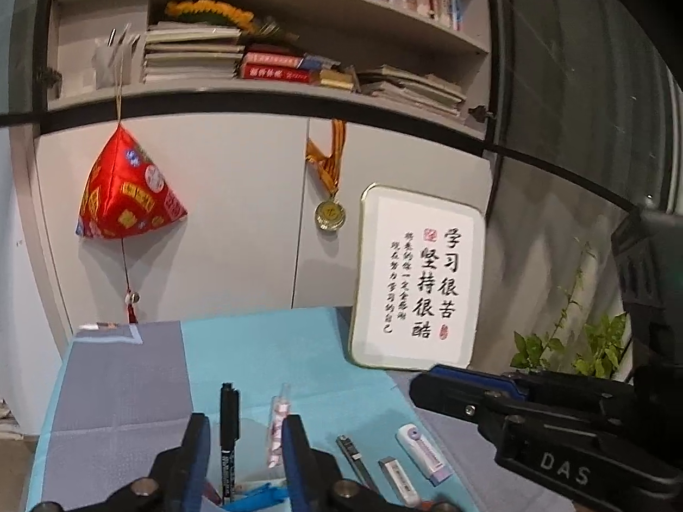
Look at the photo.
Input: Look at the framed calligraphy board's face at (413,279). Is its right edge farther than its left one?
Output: Yes.
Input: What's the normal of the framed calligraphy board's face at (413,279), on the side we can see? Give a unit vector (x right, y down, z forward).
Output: x=0.19, y=-0.06, z=-0.98
